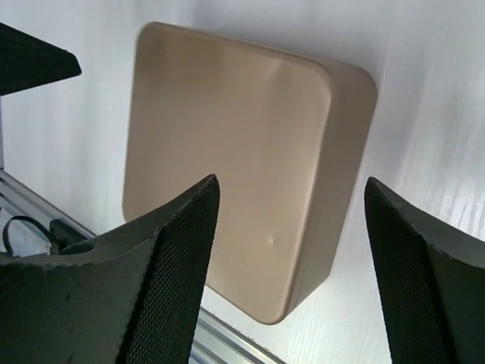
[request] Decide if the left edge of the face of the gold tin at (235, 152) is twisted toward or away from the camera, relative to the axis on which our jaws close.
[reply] Away
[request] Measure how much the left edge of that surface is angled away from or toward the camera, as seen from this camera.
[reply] 41° away
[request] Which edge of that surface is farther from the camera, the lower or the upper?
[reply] Lower
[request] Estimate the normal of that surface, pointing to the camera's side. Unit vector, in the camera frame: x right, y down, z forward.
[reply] [-0.63, 0.22, -0.74]
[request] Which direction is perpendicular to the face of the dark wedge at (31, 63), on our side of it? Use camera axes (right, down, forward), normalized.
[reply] [0.50, 0.27, -0.82]
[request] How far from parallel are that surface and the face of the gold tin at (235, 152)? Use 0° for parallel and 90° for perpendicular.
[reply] 69°
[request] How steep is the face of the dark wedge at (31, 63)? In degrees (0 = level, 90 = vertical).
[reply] 70°
